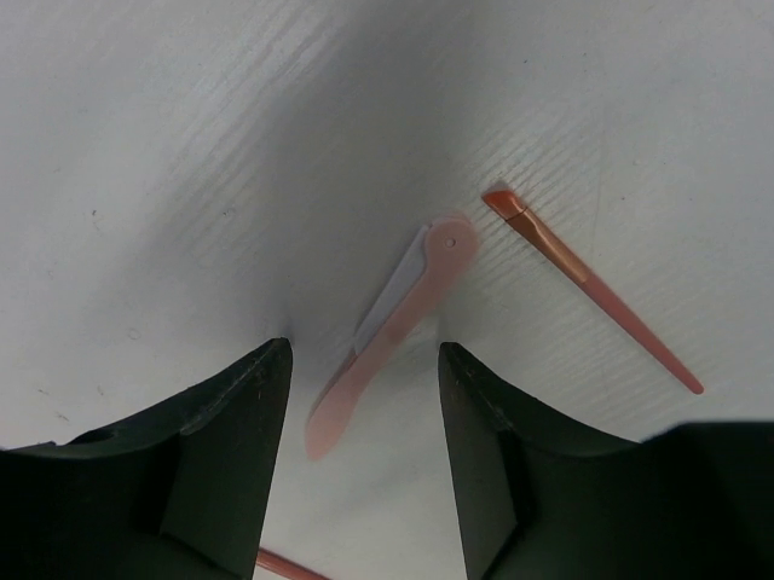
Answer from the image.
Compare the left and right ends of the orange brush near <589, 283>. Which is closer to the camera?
the left end
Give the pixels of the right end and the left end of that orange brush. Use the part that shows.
<702, 392> and <490, 188>
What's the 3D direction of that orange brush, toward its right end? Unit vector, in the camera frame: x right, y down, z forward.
x=0.75, y=0.57, z=0.33
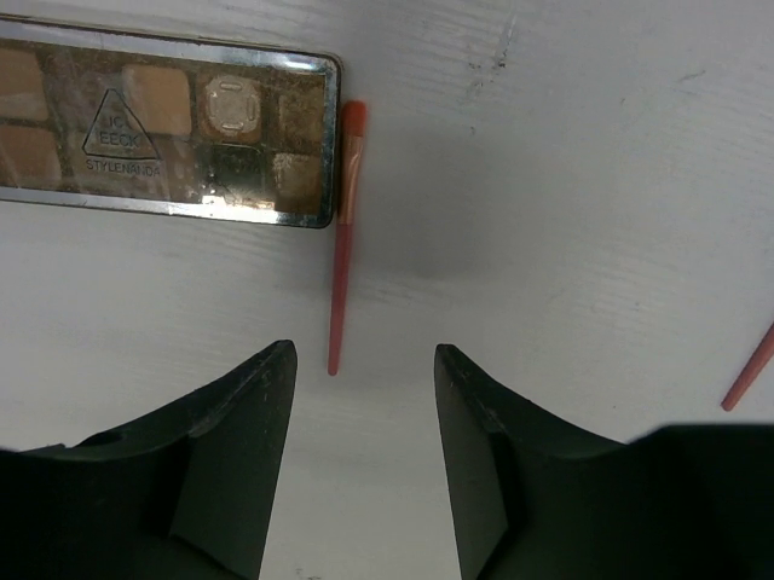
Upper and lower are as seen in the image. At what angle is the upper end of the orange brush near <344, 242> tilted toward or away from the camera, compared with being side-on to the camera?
toward the camera by 27 deg
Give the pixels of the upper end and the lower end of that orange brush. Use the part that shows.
<357, 101> and <332, 375>
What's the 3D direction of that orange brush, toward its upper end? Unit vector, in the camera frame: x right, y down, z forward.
x=0.13, y=-0.86, z=-0.49
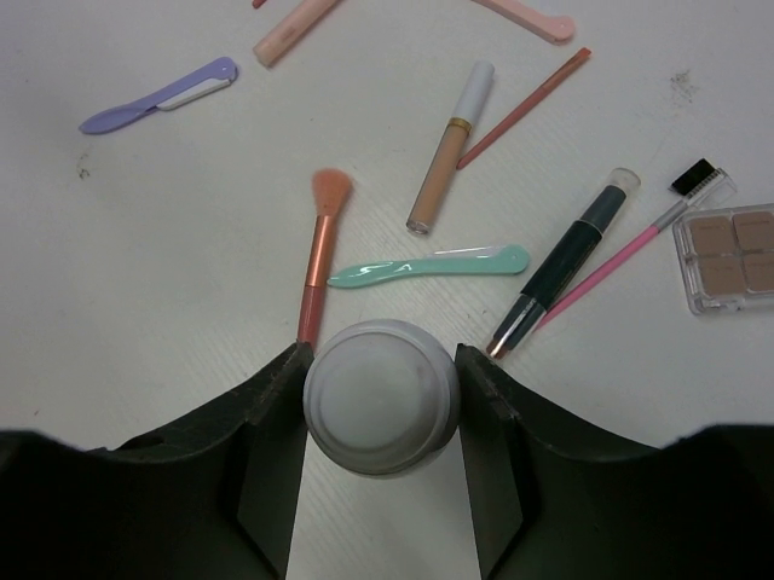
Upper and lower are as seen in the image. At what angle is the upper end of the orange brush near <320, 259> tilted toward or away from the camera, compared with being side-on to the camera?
away from the camera by 13 deg
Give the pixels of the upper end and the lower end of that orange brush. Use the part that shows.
<336, 169> and <305, 347>
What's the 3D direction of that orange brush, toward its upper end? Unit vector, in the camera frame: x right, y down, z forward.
x=0.14, y=-0.97, z=0.18
